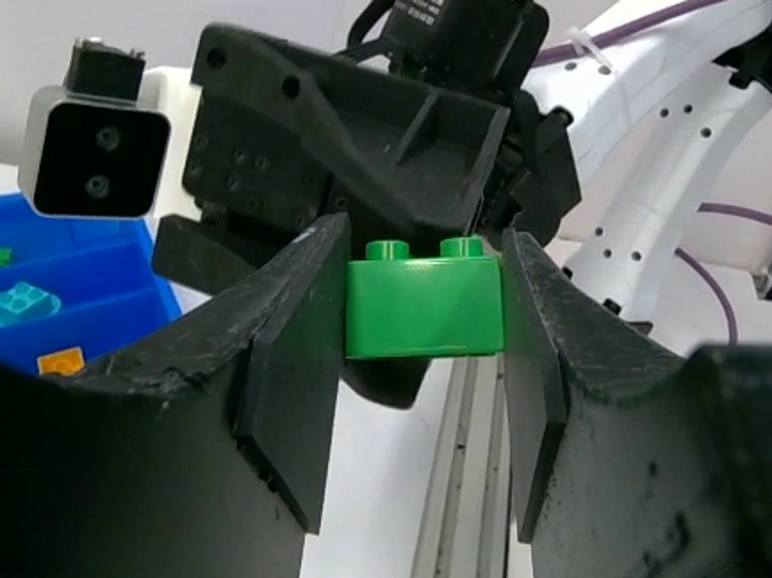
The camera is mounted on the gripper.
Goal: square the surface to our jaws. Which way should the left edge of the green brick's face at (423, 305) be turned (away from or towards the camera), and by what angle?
Turn it 1 degree away from the camera.
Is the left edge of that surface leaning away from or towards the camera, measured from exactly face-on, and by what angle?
1 degree away from the camera.
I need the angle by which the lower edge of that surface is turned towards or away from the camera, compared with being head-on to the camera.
3 degrees towards the camera.
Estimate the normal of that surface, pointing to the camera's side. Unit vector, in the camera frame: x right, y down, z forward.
x=-0.07, y=-0.08, z=-0.99
